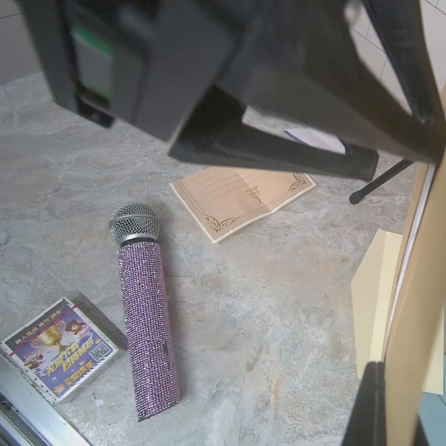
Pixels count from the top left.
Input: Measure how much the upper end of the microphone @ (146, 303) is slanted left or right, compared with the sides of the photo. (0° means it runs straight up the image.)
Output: left by 7°
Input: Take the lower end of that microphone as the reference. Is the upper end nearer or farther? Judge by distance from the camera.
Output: farther
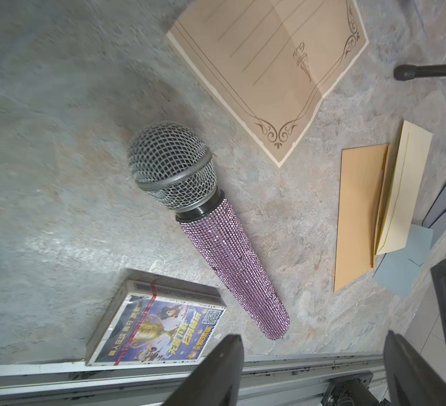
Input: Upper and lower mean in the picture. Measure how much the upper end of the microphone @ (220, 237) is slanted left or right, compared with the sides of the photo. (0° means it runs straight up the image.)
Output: left by 32°
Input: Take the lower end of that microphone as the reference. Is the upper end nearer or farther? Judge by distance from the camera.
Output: nearer
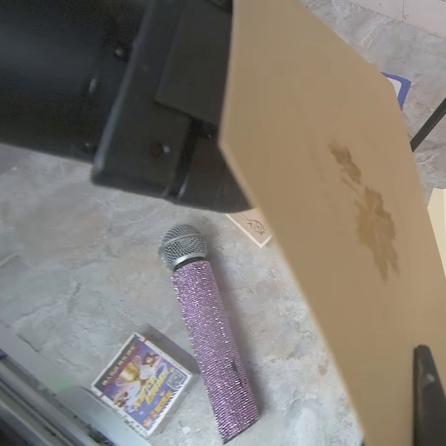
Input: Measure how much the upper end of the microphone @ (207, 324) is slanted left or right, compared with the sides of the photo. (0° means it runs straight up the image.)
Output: left by 18°
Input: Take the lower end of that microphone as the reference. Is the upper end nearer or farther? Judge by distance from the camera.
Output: farther
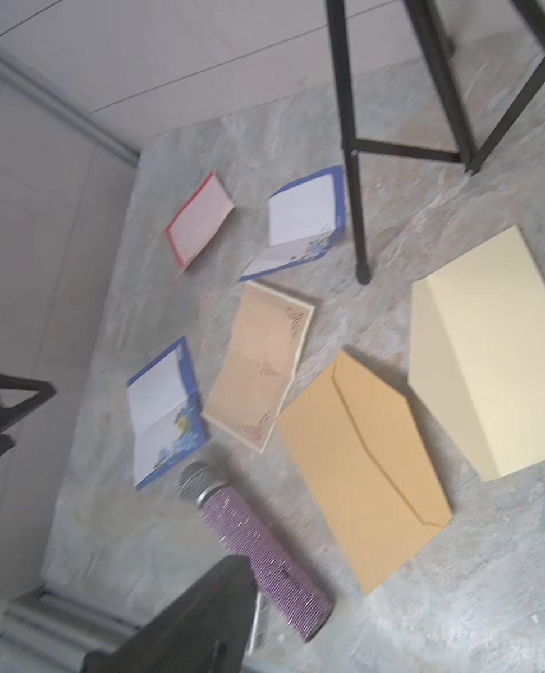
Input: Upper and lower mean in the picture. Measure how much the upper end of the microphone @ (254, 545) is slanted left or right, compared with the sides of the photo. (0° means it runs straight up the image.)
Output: left by 40°
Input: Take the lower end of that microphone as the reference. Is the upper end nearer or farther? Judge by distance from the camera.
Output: farther
